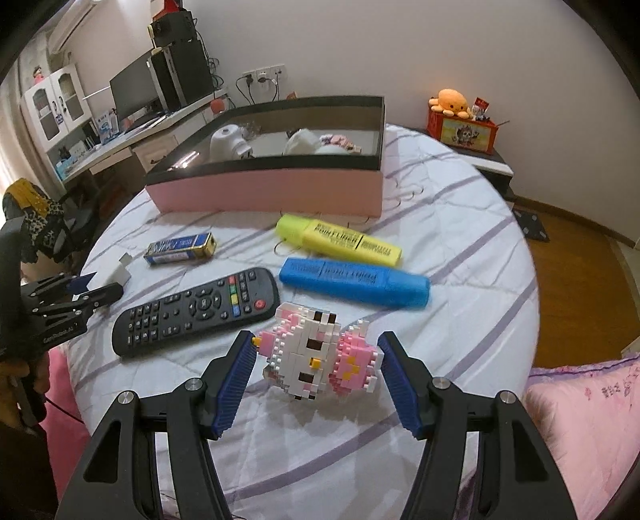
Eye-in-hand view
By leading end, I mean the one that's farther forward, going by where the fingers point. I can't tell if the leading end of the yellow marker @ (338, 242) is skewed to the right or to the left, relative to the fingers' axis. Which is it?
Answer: To the left
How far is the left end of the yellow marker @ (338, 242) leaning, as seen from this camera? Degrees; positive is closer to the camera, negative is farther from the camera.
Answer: -20
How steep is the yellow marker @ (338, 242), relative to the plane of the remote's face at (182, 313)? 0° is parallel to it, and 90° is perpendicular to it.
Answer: 1°
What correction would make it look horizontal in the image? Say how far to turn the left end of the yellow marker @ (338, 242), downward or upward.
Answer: Turn it downward by 16°
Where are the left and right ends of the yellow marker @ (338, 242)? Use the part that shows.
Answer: (275, 226) and (401, 261)
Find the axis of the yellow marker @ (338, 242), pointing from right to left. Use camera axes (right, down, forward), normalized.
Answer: [-0.89, -0.27, 0.37]
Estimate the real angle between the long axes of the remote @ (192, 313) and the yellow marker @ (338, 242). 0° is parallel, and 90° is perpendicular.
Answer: 45°
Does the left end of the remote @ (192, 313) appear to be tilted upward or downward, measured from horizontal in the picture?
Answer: Downward
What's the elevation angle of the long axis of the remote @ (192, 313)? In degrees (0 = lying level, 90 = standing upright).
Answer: 3°
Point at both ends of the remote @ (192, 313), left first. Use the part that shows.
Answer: (109, 337) and (278, 287)
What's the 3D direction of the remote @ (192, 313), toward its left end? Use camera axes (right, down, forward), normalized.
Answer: [-0.95, 0.28, -0.16]
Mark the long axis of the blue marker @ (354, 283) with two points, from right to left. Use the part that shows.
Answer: (430, 295) and (279, 271)
